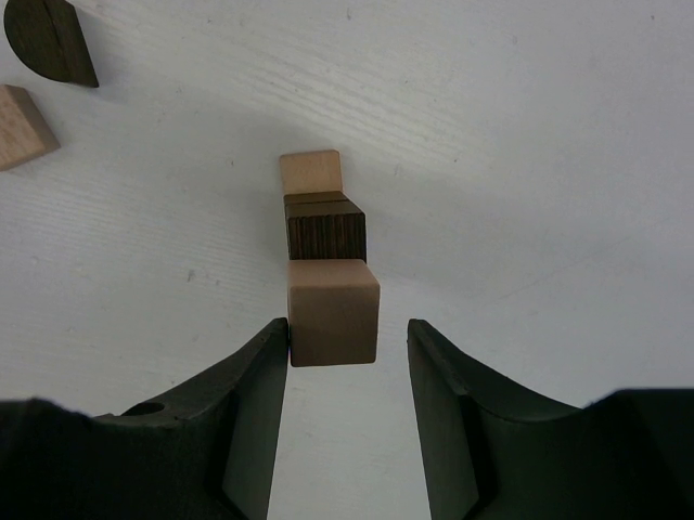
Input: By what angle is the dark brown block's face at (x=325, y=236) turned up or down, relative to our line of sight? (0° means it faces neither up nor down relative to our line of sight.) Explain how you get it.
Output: Normal (right, down, forward): x=0.14, y=0.28, z=-0.95
Result: down by 13 degrees
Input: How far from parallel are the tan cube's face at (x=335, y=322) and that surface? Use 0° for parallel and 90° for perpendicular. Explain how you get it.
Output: Normal (right, down, forward): x=0.12, y=0.31, z=-0.94
Other normal: x=0.14, y=0.28, z=-0.95
Result: 2 degrees
